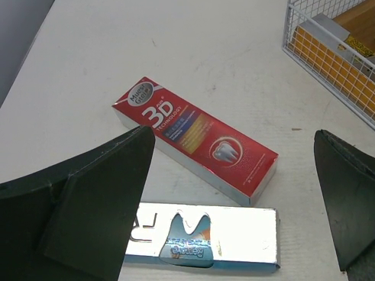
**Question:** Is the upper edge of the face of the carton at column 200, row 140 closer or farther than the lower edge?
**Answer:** Farther.

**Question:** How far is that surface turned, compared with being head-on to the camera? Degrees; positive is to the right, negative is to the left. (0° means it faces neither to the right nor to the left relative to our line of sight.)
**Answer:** -9

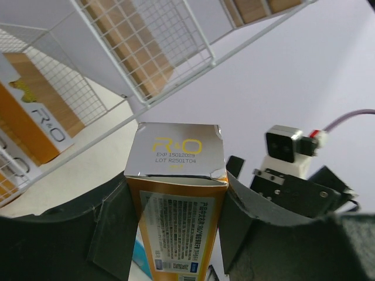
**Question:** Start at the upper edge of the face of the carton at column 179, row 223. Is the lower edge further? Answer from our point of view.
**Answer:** Yes.

